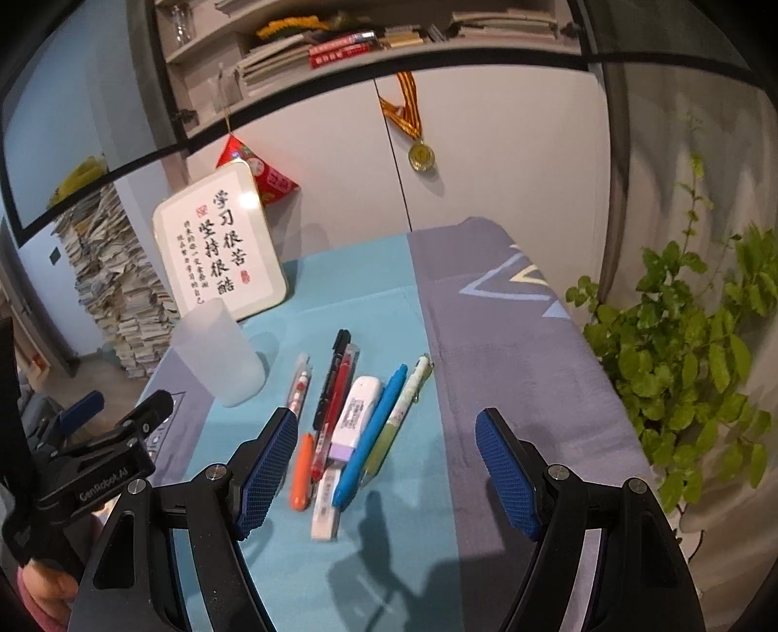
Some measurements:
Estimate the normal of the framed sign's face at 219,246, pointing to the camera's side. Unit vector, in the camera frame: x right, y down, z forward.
x=0.14, y=0.16, z=-0.98
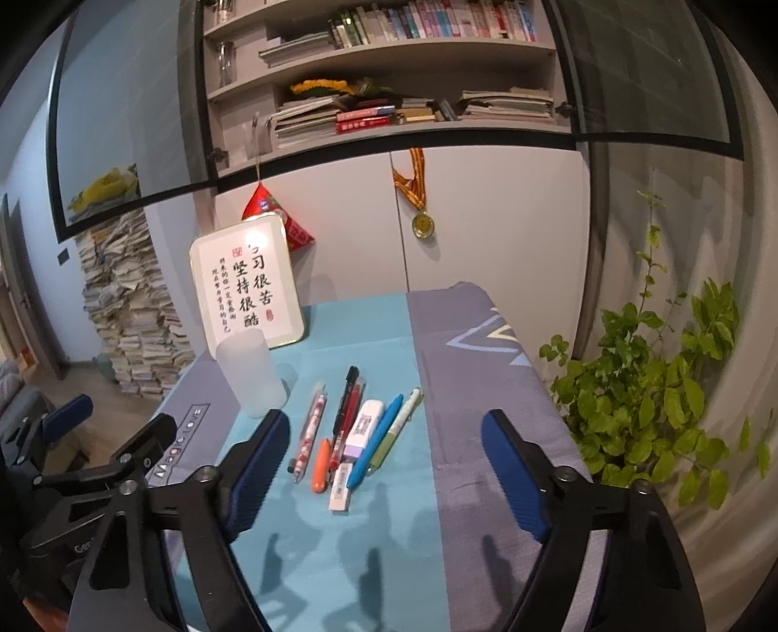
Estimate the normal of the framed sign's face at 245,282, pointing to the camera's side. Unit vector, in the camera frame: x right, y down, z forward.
x=0.18, y=0.00, z=-0.98
